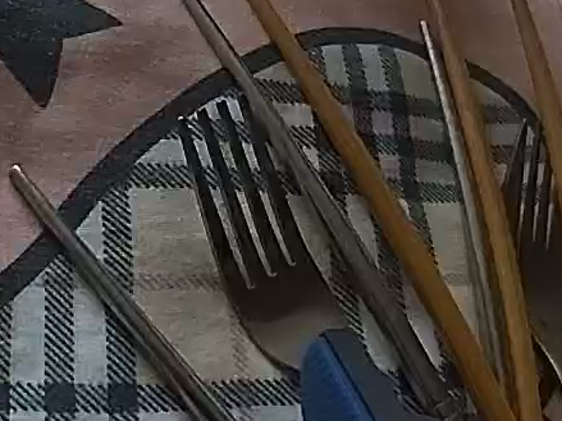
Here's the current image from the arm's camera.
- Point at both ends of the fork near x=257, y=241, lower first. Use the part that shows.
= x=312, y=373 and x=199, y=110
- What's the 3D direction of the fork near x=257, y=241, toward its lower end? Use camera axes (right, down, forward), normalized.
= x=0.40, y=0.88, z=-0.26
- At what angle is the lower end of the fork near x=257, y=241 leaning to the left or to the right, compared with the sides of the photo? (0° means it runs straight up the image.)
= right by 23 degrees
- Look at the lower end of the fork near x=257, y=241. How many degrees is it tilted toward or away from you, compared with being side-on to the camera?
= toward by 14 degrees
